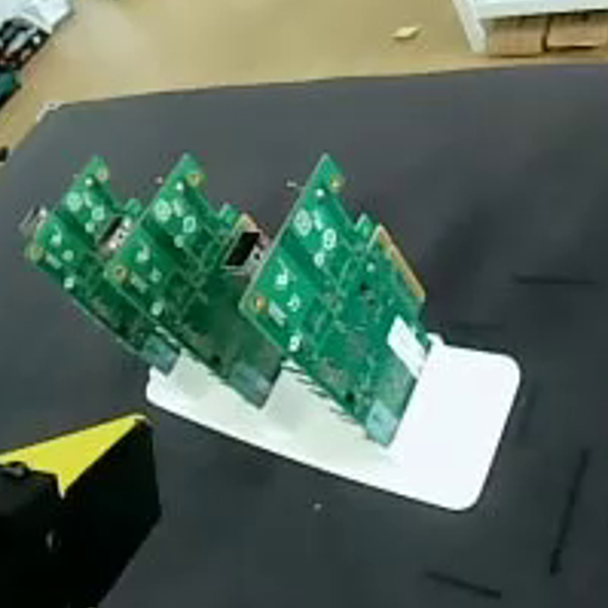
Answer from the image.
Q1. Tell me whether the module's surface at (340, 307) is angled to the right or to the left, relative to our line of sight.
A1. Right

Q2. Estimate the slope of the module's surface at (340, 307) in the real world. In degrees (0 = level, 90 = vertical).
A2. 89 deg

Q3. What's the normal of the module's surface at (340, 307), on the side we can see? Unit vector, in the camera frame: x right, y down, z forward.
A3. x=0.77, y=0.14, z=-0.62

